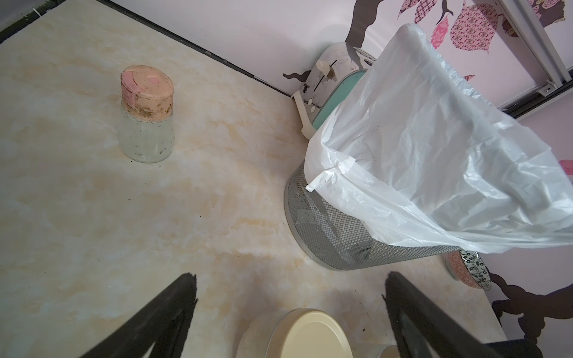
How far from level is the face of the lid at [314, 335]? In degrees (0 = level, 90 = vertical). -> 2°
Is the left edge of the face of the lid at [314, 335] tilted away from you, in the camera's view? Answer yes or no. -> No
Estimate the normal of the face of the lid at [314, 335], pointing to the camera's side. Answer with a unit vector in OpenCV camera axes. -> [0.52, -0.44, -0.74]
